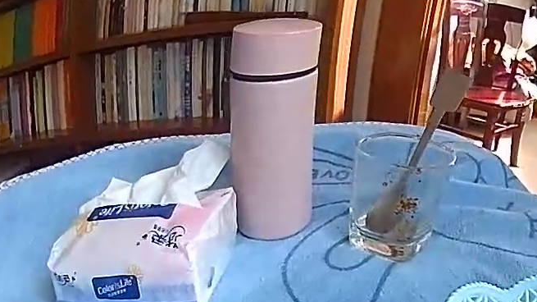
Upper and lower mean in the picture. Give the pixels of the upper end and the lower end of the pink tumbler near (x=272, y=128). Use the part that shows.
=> (x=275, y=18) and (x=279, y=238)
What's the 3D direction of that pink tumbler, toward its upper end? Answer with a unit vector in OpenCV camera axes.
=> (-0.09, -0.91, -0.40)
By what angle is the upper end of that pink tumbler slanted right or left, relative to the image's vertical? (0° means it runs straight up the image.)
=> left by 1°
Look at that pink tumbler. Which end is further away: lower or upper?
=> lower
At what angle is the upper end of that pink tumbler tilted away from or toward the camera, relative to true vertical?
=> toward by 2°
